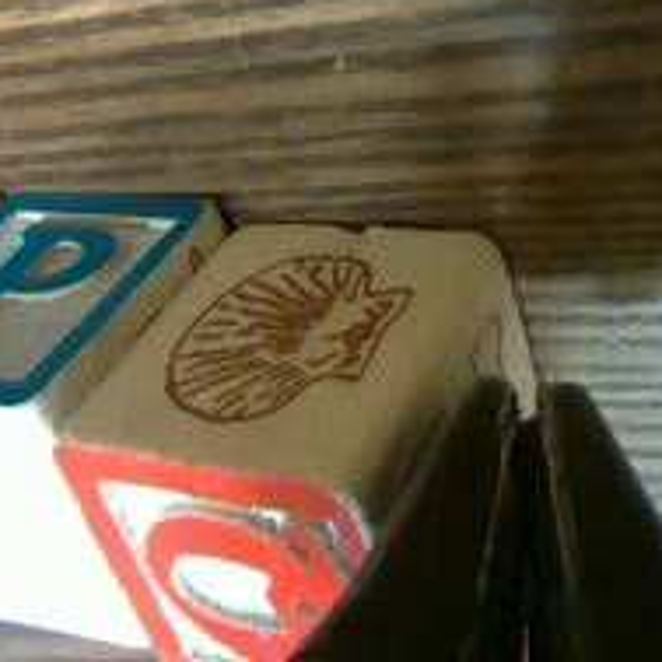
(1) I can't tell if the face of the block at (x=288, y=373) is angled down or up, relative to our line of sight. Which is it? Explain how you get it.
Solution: Normal (right, down, forward): [-0.26, -0.75, -0.61]
Result: up
